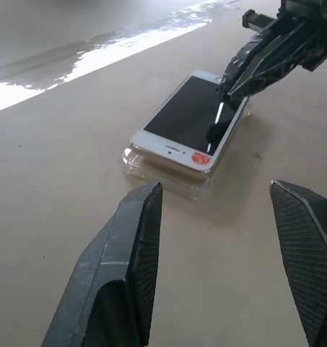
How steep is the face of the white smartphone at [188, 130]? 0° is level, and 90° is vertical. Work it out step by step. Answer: Normal (right, down, forward): (0.06, -0.65, -0.76)
Up: (0.09, -0.67, -0.74)
Result: 2°
